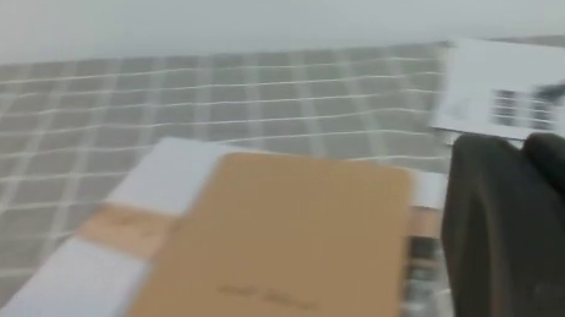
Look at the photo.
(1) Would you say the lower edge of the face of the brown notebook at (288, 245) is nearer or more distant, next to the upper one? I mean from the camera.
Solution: nearer
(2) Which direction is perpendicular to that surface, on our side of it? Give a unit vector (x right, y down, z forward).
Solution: x=-0.02, y=-0.88, z=-0.48
